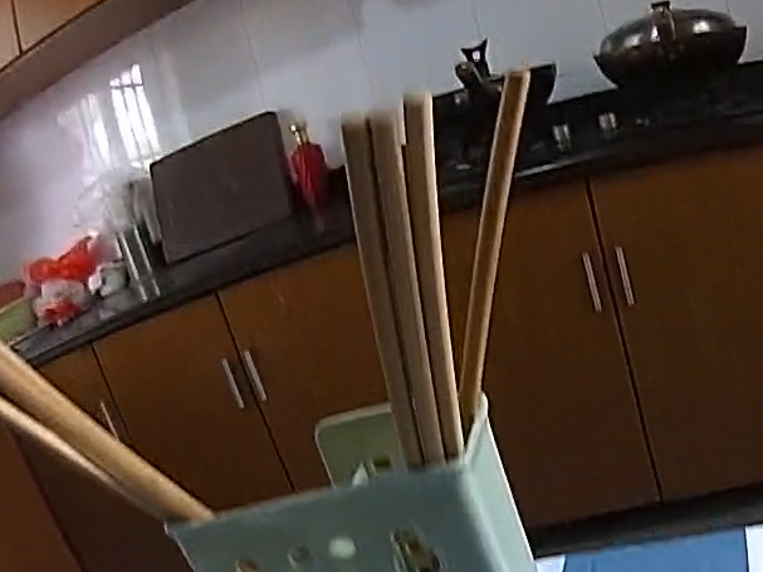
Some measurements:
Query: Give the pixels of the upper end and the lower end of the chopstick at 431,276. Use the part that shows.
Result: 416,93 and 455,459
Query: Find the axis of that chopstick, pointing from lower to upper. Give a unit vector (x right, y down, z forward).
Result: (-0.14, -0.79, -0.59)
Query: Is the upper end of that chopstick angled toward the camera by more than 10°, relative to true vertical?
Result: yes
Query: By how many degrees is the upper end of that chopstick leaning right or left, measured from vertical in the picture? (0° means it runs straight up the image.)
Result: left by 6°
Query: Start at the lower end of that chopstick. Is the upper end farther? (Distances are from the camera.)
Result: no
